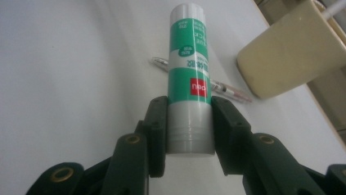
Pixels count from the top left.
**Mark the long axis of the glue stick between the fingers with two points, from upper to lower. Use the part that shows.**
(x=187, y=3) and (x=190, y=155)

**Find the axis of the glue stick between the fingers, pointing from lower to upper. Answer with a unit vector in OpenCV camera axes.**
(0.02, -0.92, 0.38)

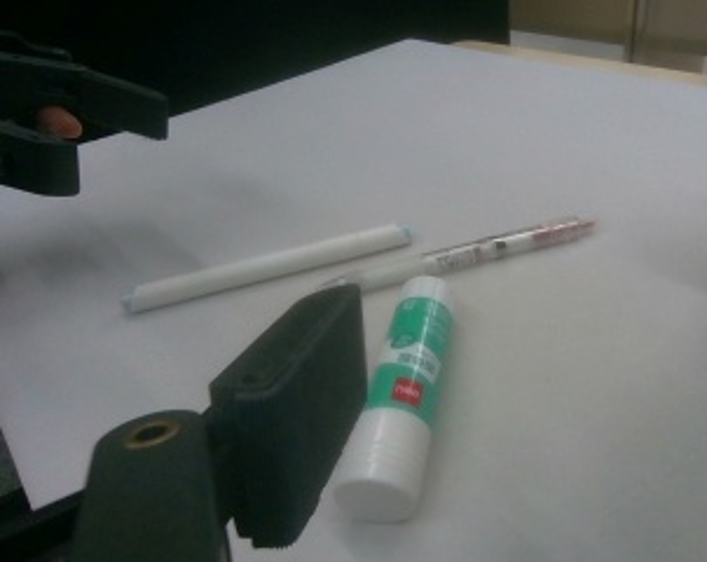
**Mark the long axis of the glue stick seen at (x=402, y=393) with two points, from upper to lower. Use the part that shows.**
(x=431, y=277) and (x=371, y=521)

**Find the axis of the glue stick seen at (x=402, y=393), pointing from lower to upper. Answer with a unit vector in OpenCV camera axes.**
(0.27, -0.64, 0.72)

